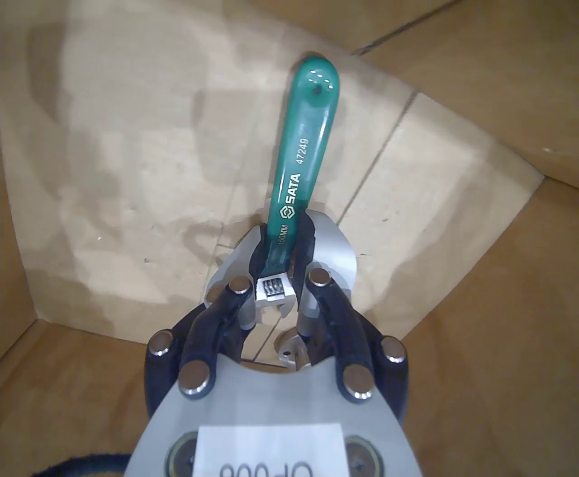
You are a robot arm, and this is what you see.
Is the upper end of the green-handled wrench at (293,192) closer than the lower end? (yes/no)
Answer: Yes
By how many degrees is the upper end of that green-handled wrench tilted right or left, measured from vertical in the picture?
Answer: Right by 12 degrees
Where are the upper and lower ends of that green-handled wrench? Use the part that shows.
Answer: (322,57) and (267,308)
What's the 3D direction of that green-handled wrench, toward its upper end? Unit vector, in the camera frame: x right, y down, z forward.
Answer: (0.20, -0.86, -0.47)
